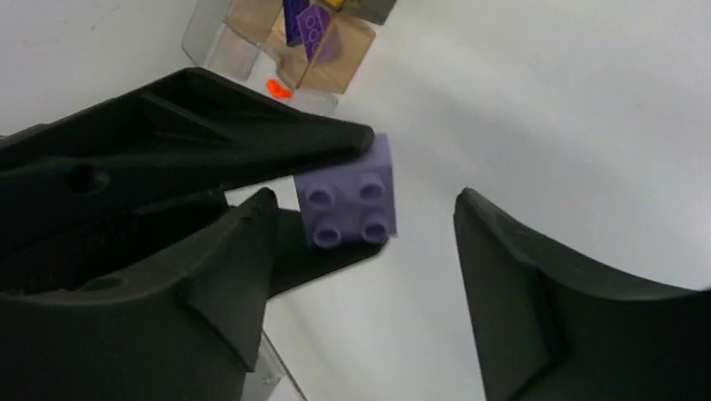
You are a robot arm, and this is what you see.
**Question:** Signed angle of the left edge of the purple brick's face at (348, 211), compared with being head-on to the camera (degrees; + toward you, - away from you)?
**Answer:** 4

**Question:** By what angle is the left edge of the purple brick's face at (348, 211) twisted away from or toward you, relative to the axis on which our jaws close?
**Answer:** Toward me by 6°

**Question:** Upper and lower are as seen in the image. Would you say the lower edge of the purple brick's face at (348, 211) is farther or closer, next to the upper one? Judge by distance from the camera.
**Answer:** Farther

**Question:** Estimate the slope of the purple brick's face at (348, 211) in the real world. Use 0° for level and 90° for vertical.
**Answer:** 50°

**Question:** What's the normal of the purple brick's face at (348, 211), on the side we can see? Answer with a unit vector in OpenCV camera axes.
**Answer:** [0.08, 0.45, -0.89]

